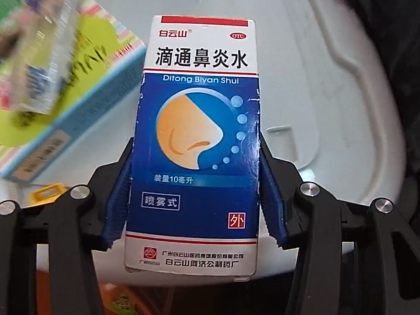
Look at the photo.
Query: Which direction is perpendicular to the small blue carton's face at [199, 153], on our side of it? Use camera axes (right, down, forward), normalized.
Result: x=0.05, y=-0.10, z=-0.99
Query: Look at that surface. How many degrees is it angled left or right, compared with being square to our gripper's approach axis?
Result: 0 degrees.
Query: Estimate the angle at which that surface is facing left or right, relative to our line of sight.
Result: Right by 1 degree.
